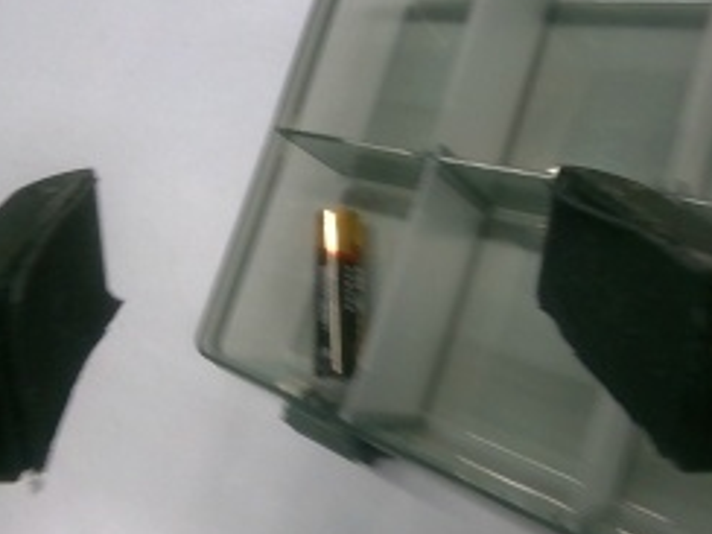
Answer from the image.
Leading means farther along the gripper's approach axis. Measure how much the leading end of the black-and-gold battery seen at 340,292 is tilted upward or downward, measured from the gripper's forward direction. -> 60° up.
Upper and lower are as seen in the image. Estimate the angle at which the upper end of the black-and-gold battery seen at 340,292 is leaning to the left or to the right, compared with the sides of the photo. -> 1° right.
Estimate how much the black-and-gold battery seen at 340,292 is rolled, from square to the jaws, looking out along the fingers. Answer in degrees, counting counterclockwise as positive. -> -2
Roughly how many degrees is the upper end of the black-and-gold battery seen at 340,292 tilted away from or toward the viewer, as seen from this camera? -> 6° away.
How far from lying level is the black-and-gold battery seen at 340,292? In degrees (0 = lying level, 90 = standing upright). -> 4°.
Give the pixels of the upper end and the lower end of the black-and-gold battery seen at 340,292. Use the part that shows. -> 341,208 and 338,377
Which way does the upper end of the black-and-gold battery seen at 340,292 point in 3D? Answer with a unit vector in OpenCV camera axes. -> (0.02, -0.99, 0.14)
